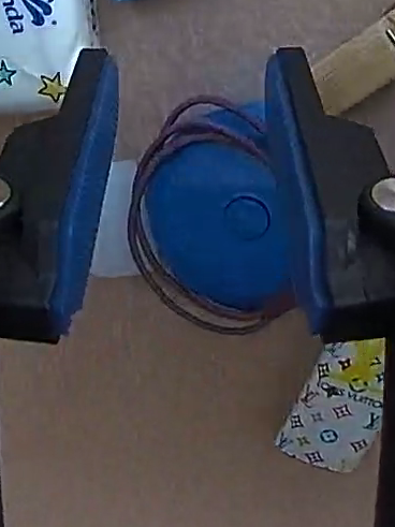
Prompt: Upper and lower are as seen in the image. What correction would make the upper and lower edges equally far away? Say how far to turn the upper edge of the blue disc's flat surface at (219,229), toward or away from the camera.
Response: turn it away from the camera by 22°

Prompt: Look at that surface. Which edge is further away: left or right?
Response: the left edge

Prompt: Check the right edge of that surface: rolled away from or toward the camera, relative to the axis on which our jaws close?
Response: toward the camera

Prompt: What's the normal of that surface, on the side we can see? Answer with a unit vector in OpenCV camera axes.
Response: (-0.41, 0.39, -0.82)

